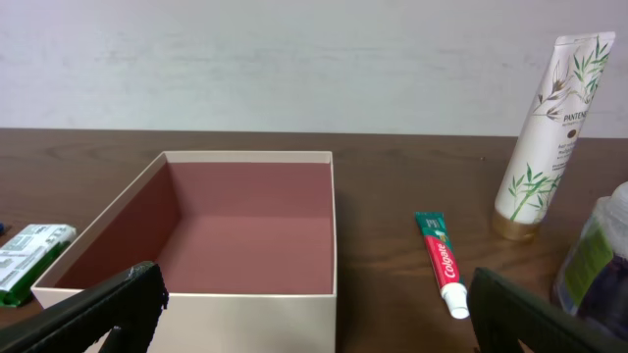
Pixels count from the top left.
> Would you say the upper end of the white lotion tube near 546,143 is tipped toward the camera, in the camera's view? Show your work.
Ends: upper 590,32; lower 509,238
Axis, lower to upper (right, down, forward): [0.00, -0.87, -0.50]
Result: Yes.
